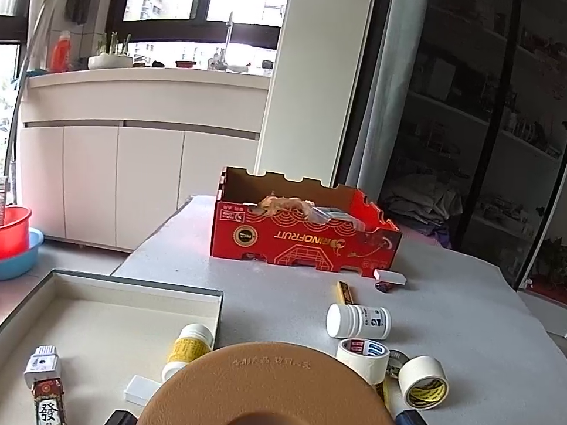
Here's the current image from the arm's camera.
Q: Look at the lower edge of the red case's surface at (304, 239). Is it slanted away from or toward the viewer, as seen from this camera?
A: Away.
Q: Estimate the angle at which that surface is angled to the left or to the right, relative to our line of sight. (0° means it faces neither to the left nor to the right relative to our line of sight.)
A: Right by 10 deg.
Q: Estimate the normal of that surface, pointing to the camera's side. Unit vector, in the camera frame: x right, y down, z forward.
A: [0.10, 0.34, -0.93]
